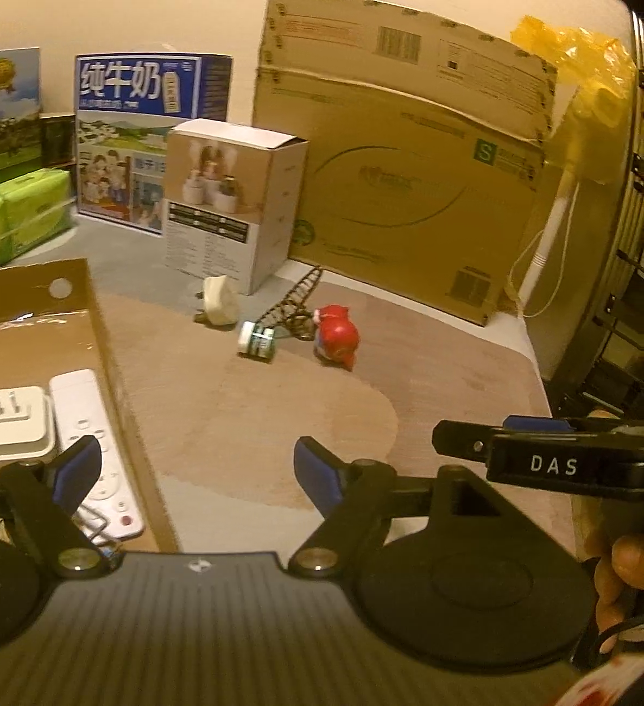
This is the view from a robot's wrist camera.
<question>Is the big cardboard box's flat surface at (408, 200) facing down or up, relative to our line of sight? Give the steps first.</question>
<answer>Normal (right, down, forward): [-0.22, 0.56, -0.80]
Result: Down.</answer>
